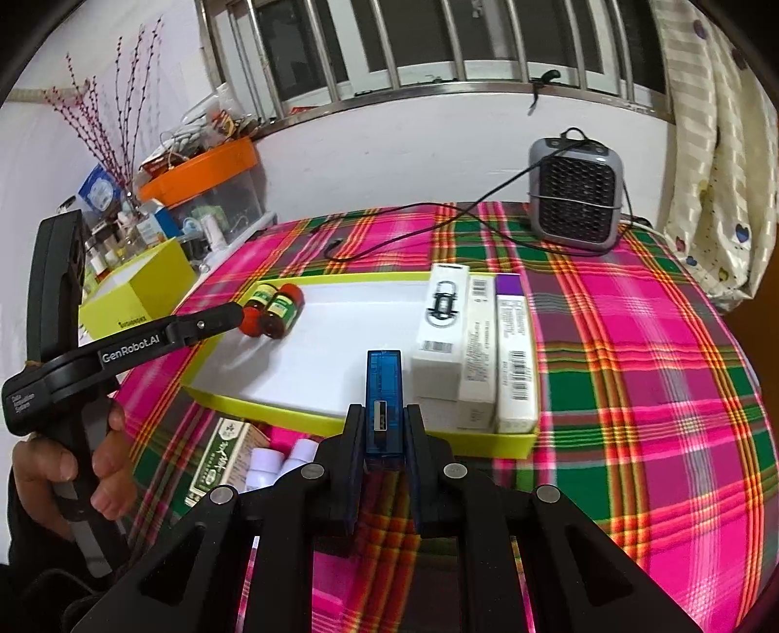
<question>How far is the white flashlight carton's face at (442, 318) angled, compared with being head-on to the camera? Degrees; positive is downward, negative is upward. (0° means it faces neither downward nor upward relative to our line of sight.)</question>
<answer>-48</answer>
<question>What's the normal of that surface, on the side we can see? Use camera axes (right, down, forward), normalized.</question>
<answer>(-0.09, -0.75, -0.65)</answer>
